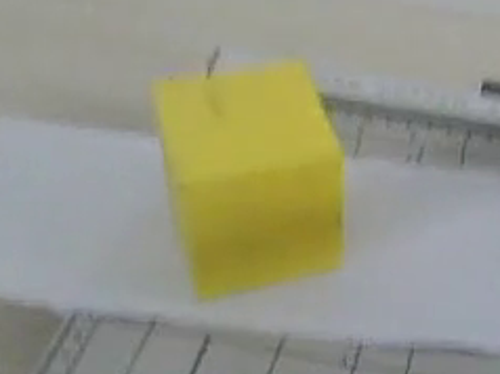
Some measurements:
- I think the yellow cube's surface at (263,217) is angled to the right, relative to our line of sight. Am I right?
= yep
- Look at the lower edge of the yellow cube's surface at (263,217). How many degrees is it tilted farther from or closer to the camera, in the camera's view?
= farther by 41°
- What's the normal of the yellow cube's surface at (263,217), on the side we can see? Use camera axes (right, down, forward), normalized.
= [0.22, 0.61, -0.76]
